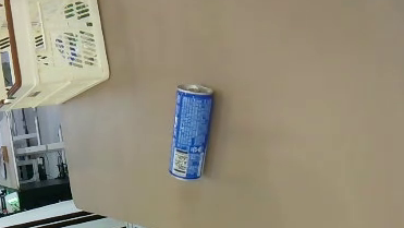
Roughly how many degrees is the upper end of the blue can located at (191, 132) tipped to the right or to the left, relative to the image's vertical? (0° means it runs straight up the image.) right by 7°
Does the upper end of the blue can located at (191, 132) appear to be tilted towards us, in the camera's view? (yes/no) yes
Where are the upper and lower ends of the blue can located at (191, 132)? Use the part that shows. (196, 85) and (185, 179)
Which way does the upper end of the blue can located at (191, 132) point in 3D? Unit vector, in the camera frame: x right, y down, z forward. (0.13, -0.96, -0.25)
